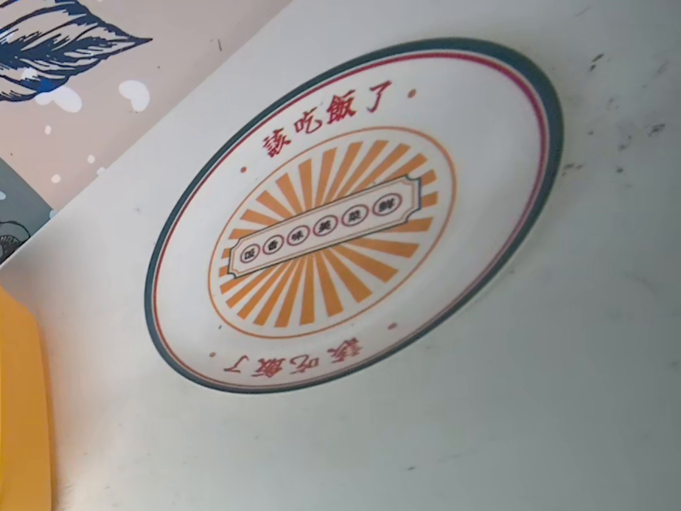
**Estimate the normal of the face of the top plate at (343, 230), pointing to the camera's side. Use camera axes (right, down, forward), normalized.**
(-0.37, -0.54, -0.76)

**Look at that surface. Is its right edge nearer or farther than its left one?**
Nearer

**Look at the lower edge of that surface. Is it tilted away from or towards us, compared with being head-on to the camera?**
Towards us

